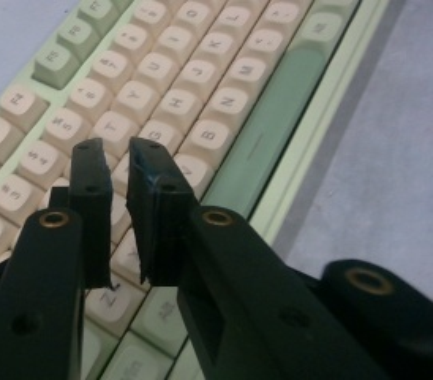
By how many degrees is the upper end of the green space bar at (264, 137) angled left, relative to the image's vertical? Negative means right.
-28
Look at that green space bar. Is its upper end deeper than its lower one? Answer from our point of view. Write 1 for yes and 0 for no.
1
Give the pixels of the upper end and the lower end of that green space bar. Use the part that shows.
(312, 49) and (223, 214)
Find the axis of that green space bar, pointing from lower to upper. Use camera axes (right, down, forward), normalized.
x=0.42, y=-0.80, z=0.43
